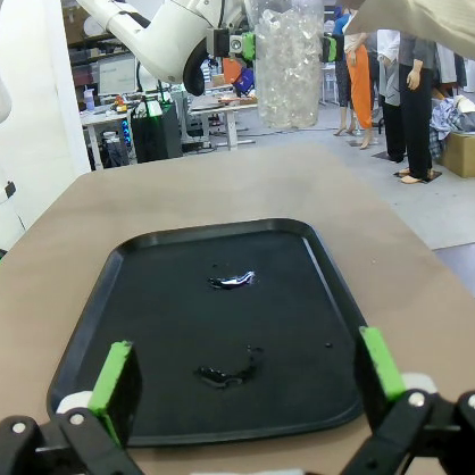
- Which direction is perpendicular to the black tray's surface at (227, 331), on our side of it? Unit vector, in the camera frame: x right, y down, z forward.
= x=-0.13, y=-0.89, z=-0.44
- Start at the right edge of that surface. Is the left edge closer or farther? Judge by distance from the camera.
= farther
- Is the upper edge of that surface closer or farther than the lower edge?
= farther
